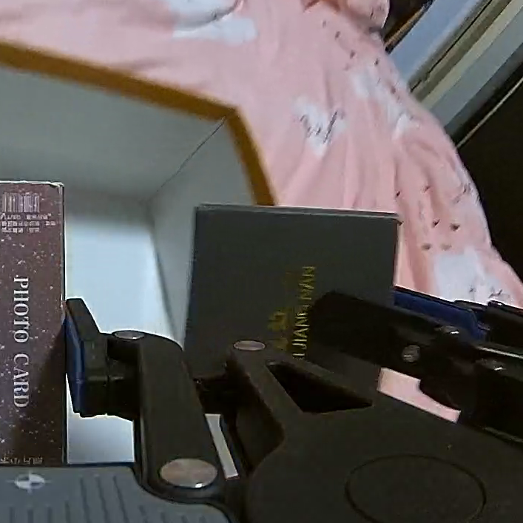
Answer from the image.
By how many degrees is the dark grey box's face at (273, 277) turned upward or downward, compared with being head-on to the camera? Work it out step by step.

Normal (right, down, forward): x=0.08, y=0.09, z=-0.99
Result: Down by 7°.

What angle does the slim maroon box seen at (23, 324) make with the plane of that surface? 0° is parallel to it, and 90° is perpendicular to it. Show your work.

Ends: lower (19, 466); upper (27, 180)
Axis, upper to lower (right, down, forward): x=0.09, y=0.98, z=-0.19
Other normal: x=0.08, y=0.09, z=-0.99
Result: 17°.

